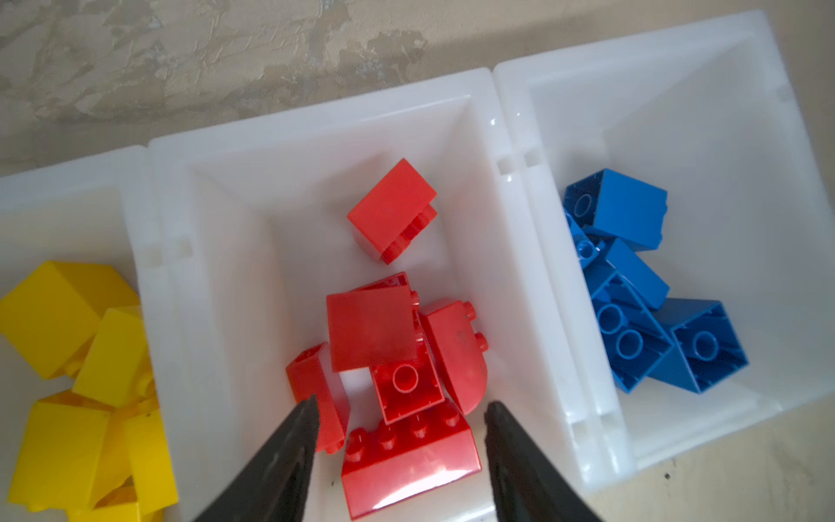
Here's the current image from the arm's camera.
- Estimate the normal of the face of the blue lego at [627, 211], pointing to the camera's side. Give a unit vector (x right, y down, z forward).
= (0.12, -0.05, -0.99)
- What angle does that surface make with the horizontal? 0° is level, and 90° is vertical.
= 3°
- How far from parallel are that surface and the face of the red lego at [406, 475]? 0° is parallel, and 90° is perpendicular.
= 3°
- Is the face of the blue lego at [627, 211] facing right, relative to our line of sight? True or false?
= true
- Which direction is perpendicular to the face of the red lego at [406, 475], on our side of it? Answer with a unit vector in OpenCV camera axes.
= (0.08, -0.08, -0.99)
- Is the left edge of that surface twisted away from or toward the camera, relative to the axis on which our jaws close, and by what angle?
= toward the camera by 2°
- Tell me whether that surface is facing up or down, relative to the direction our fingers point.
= up
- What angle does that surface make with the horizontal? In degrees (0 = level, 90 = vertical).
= 2°
